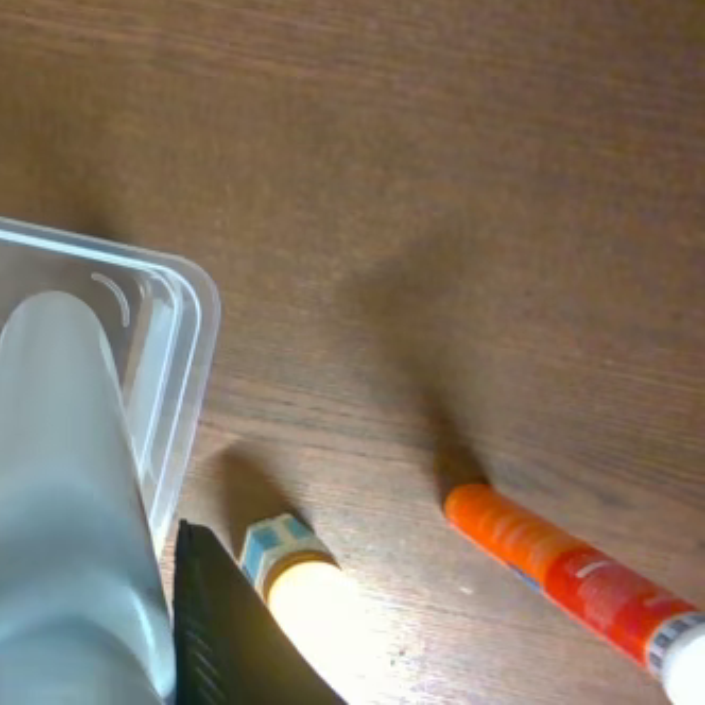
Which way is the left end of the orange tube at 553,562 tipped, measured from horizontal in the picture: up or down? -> Up.
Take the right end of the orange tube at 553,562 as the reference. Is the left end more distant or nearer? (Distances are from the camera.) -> More distant.
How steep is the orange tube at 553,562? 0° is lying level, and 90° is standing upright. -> 90 deg.
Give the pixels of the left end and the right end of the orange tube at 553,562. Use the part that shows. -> 450,493 and 684,649
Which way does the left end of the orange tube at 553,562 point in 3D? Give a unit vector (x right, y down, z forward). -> [-0.38, -0.17, 0.91]
